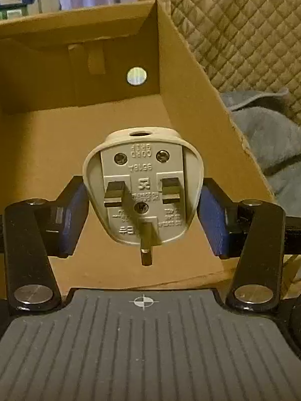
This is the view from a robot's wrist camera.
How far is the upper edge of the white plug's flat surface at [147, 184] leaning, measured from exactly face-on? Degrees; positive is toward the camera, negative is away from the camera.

5

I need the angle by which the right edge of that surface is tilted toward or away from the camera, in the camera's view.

2° away

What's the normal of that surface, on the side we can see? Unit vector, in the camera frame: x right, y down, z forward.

x=0.05, y=0.13, z=-0.99

